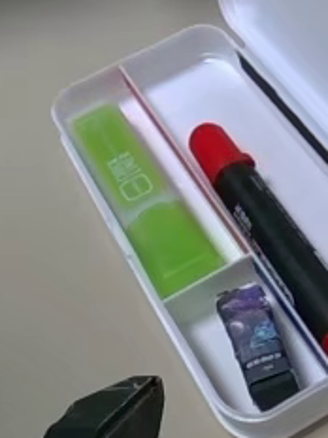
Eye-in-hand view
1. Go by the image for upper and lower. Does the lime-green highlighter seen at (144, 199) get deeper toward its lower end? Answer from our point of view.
no
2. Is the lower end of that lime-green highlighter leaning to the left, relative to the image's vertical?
no
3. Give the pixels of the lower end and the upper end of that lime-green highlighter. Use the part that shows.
(193, 283) and (92, 109)
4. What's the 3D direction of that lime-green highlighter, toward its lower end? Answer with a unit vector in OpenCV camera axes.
x=0.35, y=0.60, z=-0.72
